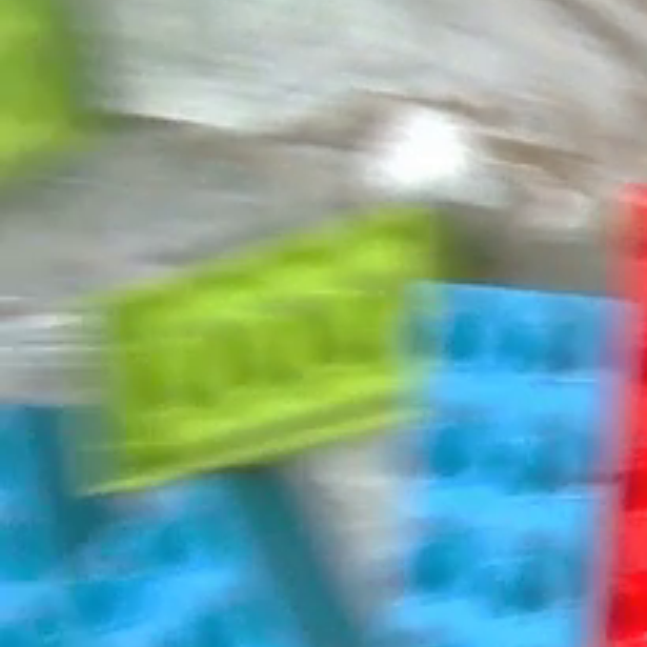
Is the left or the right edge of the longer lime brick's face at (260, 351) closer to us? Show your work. Normal (right, down, forward): x=-0.69, y=-0.06, z=-0.72
Result: The right edge
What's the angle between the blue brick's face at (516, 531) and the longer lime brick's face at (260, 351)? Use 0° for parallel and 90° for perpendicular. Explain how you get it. Normal (right, down, forward): x=-0.70, y=-0.10, z=-0.71
Other normal: x=-0.69, y=-0.06, z=-0.72
Result: 2 degrees
